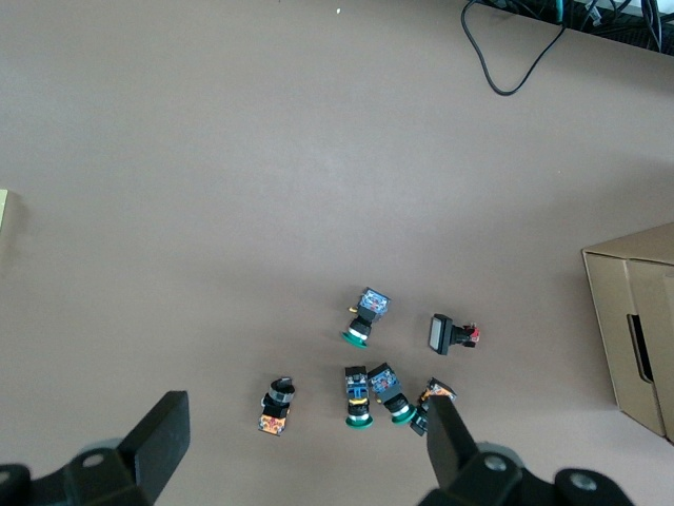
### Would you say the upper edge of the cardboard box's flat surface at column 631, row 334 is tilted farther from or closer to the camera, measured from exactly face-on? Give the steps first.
Normal (right, down, forward): (-0.96, 0.26, 0.07)
Result: Closer to the camera

